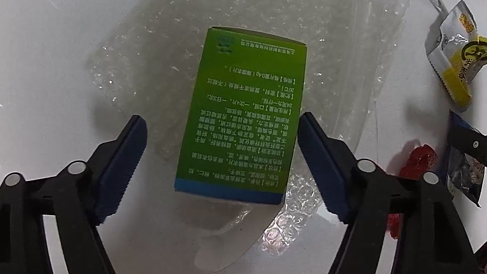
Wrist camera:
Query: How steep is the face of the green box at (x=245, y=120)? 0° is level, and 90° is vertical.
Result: 2°
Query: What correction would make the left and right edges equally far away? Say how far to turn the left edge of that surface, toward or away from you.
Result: Turn it 6° away from me
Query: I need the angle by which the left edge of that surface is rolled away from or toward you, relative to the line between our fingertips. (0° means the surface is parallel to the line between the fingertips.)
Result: 0°
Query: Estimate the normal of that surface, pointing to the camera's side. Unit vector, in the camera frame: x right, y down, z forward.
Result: [0.10, 0.01, -0.99]
